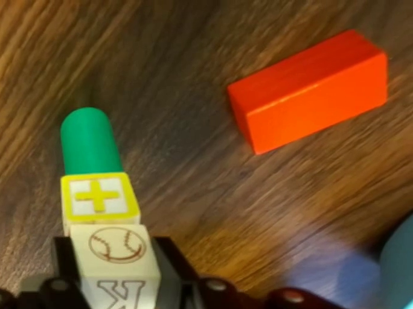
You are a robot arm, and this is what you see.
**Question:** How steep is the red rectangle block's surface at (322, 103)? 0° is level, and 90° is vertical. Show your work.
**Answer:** Normal (right, down, forward): [0.31, 0.56, -0.76]
Up: [0.30, 0.61, -0.74]
Result: 3 degrees

